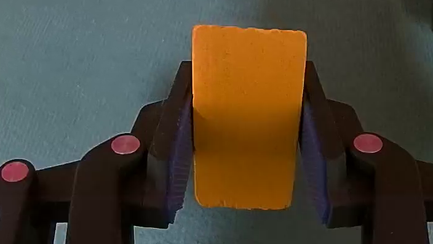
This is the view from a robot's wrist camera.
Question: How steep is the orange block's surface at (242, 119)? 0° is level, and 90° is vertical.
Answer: 47°

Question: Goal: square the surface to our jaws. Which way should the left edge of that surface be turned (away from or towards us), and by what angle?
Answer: turn it towards us by 2°

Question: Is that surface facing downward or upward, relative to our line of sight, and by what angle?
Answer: down by 27°

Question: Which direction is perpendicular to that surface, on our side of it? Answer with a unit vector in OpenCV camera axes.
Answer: [-0.10, 0.47, -0.88]

